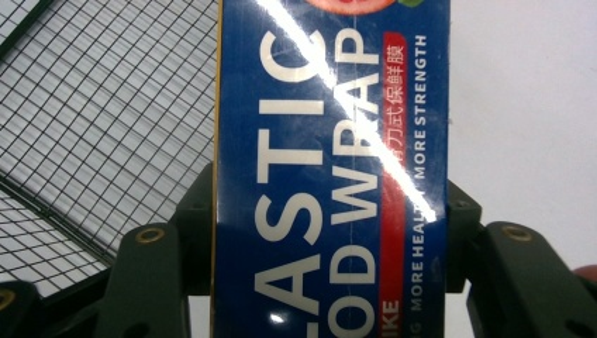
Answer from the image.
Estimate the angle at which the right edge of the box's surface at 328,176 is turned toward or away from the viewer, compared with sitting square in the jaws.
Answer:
1° toward the viewer
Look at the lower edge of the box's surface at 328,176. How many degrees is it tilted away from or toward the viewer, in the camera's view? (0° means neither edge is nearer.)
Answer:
0°
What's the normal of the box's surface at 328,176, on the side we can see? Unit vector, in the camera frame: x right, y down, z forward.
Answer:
[0.00, -0.02, -1.00]
